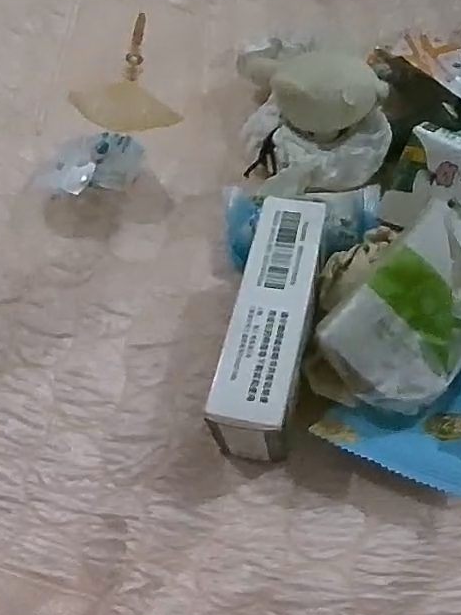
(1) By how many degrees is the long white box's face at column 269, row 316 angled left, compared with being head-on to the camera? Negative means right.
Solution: 3
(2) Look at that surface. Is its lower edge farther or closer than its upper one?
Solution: Closer.
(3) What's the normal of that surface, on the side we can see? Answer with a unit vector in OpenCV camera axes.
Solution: x=-0.09, y=-0.47, z=-0.88
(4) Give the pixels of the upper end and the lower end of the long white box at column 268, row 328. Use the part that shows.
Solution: column 296, row 196 and column 237, row 458
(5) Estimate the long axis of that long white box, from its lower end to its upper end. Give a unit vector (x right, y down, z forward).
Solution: x=0.22, y=-0.87, z=0.44
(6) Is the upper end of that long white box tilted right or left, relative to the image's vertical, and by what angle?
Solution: 13° right.
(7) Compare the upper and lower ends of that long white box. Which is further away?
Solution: The upper end.
